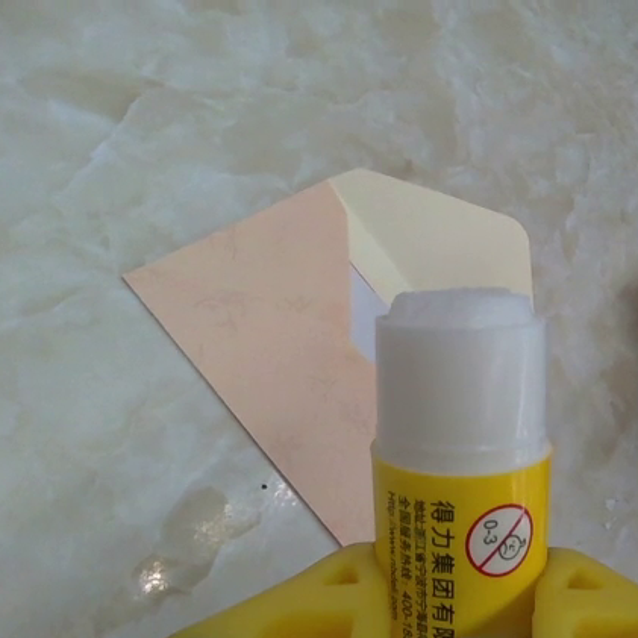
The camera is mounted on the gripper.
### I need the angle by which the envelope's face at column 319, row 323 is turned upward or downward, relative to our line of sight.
24 deg upward

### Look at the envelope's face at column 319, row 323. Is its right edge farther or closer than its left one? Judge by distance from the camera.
farther

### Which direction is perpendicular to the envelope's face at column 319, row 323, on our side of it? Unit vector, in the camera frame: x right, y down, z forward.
[0.29, -0.40, -0.87]

